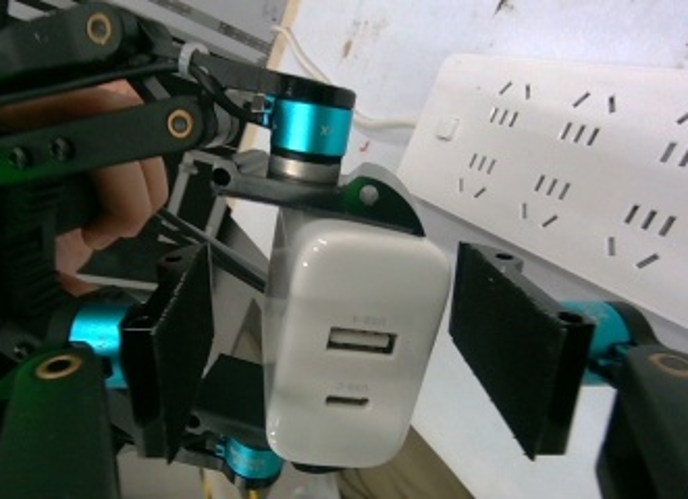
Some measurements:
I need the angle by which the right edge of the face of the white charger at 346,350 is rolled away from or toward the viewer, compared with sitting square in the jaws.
1° away from the viewer
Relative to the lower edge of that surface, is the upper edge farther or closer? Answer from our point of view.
Closer
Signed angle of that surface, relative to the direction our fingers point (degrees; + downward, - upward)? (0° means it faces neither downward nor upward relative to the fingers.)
1
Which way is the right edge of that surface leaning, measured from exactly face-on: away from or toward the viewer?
Away from the viewer
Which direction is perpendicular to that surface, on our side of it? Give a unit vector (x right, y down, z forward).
(0.14, 0.32, -0.94)
